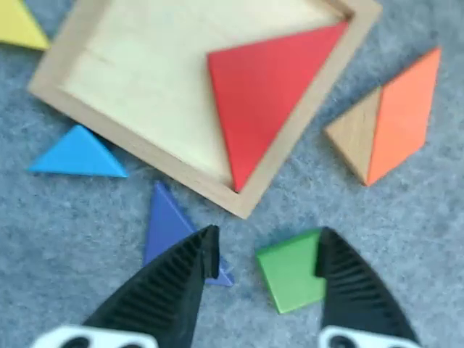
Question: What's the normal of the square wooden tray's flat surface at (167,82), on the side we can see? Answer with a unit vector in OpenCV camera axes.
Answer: x=0.00, y=0.08, z=-1.00

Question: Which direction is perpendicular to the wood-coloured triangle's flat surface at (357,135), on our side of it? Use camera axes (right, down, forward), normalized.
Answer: x=-0.03, y=0.09, z=-1.00

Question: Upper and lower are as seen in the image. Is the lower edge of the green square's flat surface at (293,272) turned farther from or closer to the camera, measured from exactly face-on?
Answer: Farther

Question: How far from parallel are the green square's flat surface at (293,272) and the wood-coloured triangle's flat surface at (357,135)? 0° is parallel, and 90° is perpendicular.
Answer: 3 degrees

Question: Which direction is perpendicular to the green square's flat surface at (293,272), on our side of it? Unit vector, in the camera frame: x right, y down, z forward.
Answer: x=0.02, y=0.11, z=-0.99

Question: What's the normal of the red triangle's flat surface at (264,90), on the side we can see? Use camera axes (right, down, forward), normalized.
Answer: x=0.01, y=0.11, z=-0.99

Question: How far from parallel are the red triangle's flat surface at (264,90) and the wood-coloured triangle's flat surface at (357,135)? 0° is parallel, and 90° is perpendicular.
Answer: 3 degrees

